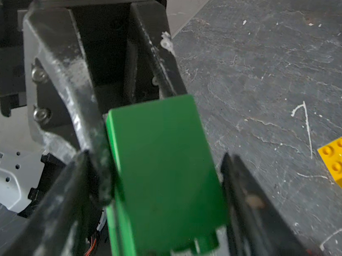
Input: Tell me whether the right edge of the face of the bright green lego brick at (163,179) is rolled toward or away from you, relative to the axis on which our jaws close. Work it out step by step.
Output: Normal (right, down, forward): x=0.20, y=-0.20, z=-0.96
Line between the fingertips: x=1.00, y=0.00, z=0.03
Result: Away from me.
